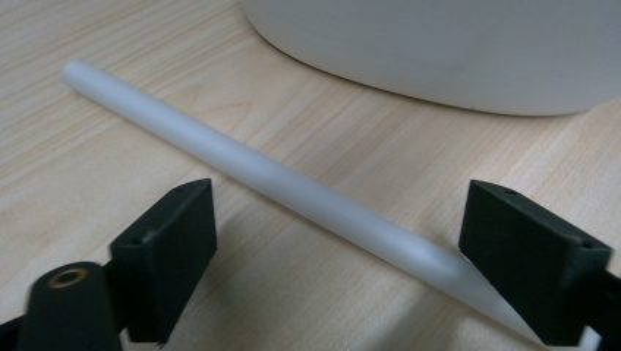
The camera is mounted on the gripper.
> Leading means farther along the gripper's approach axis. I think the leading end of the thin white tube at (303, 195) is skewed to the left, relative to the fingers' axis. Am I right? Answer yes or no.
Yes.
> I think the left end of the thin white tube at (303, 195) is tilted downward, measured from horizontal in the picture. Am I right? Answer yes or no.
No.
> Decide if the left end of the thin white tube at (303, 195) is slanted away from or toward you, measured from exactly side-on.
Away.
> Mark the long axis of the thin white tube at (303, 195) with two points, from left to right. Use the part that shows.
(64, 66) and (545, 325)
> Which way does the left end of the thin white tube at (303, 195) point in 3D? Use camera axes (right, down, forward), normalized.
x=-0.87, y=-0.45, z=0.20
